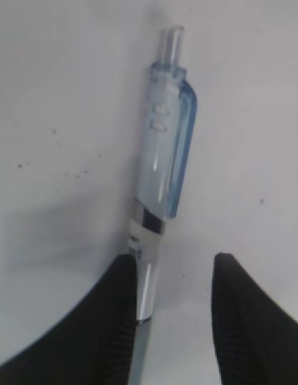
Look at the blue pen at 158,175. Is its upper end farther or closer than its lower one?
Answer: closer
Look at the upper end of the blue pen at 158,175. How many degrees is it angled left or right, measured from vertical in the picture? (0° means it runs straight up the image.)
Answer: right by 8 deg
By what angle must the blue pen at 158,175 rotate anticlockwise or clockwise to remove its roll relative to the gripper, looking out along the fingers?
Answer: turn it anticlockwise by 8 deg
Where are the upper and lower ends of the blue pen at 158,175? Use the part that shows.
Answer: 179,26 and 138,323
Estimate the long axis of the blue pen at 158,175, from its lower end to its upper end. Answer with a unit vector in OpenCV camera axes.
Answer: [0.13, -0.96, -0.25]
